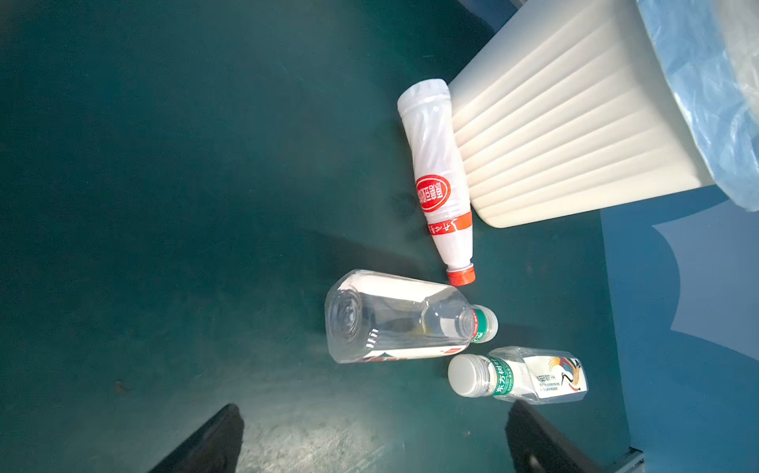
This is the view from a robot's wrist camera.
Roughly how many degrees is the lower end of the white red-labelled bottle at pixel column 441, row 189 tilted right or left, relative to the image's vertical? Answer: 13° right.
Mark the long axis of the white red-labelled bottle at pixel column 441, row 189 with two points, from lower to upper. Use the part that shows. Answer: column 463, row 285 and column 417, row 83
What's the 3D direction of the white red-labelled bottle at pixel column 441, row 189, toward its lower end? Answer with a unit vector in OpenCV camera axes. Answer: [0.29, 0.95, 0.15]
